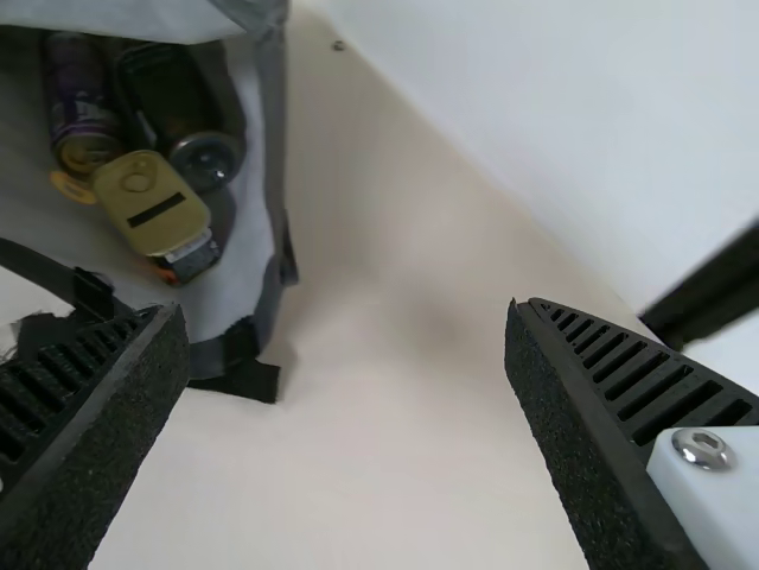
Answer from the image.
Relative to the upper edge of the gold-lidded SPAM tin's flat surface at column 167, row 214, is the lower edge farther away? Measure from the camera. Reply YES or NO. NO
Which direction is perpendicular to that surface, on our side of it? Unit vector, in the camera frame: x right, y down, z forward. [0.05, -0.49, -0.87]
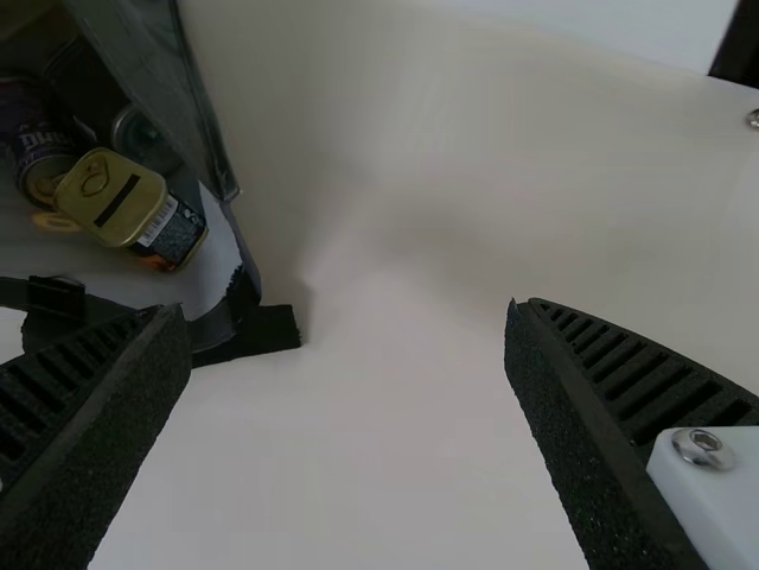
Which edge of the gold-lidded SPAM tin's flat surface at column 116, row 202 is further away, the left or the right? the left edge
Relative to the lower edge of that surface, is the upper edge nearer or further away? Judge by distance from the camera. further away
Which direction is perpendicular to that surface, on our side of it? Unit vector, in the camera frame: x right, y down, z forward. [-0.31, -0.37, -0.88]
